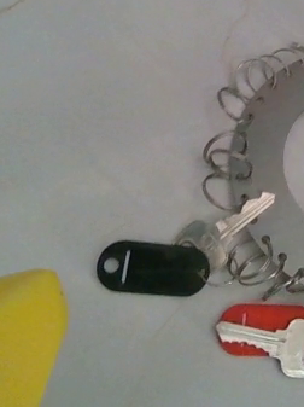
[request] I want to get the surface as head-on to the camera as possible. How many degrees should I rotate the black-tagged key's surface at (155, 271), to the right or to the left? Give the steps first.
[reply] Normal (right, down, forward): [0.08, -0.17, -0.98]
Result: Turn it to the left by 5 deg
